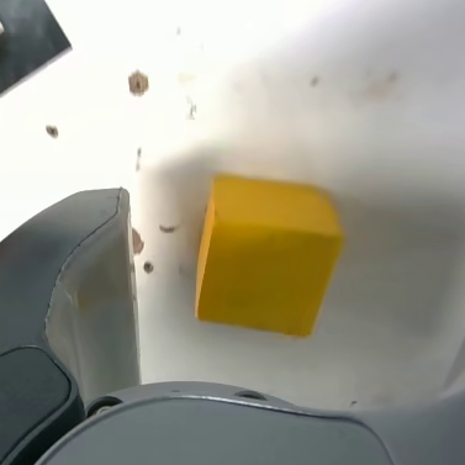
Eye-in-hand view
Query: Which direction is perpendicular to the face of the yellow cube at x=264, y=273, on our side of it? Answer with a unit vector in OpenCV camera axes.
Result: [0.01, 0.44, -0.90]
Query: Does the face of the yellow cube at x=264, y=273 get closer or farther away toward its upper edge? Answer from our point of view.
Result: Closer.
